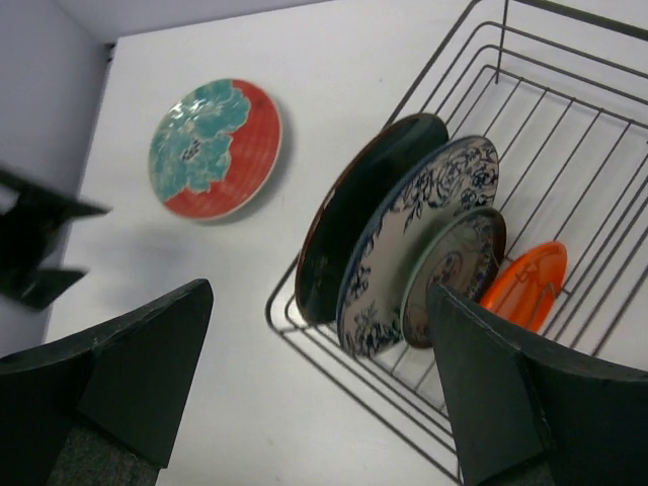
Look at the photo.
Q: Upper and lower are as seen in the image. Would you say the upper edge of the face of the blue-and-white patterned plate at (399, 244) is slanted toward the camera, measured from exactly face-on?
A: yes
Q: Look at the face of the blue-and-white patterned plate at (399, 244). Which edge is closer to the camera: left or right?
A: the left edge
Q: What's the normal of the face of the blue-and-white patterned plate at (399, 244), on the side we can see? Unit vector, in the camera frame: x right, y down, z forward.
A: [0.65, 0.48, -0.59]
